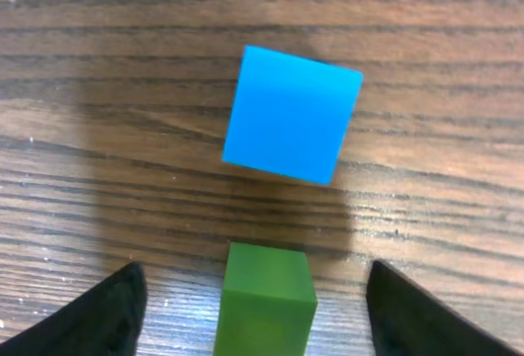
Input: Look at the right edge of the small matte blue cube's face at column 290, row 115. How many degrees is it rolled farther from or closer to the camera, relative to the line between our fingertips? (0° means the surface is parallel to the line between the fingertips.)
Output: 1° closer
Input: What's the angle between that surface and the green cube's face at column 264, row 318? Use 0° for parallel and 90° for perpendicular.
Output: 0°
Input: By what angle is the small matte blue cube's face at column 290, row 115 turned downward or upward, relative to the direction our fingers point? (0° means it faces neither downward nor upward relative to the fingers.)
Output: 12° up
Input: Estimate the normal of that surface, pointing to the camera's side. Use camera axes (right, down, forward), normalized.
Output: [0.01, 0.27, -0.96]
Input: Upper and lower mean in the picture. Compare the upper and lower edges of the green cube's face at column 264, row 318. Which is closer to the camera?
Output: upper
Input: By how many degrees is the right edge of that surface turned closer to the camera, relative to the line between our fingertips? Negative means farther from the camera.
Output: 1
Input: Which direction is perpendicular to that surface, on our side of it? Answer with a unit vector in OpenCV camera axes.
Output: [0.01, 0.28, -0.96]
